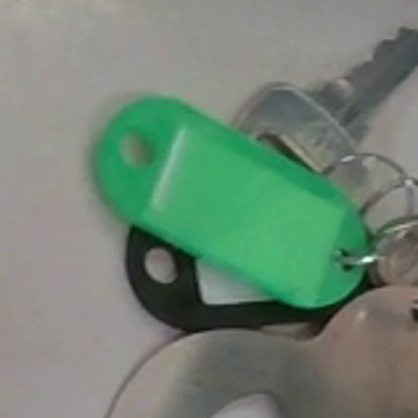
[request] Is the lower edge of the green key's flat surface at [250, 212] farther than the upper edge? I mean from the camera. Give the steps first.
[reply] Normal (right, down, forward): (0.43, -0.26, -0.87)
Result: no
